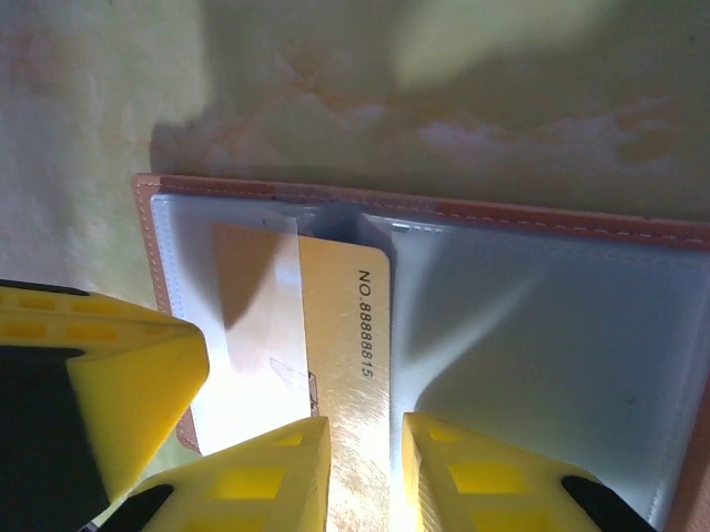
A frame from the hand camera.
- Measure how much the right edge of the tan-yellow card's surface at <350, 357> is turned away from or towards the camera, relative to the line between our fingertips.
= 26° towards.
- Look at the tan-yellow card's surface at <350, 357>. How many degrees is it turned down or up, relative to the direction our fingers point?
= 3° up.
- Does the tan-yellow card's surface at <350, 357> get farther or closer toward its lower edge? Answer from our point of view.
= Farther.
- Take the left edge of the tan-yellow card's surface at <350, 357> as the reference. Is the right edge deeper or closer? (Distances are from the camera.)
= Closer.
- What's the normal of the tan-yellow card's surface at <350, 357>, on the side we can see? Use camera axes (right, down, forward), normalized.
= x=-0.45, y=0.34, z=-0.83
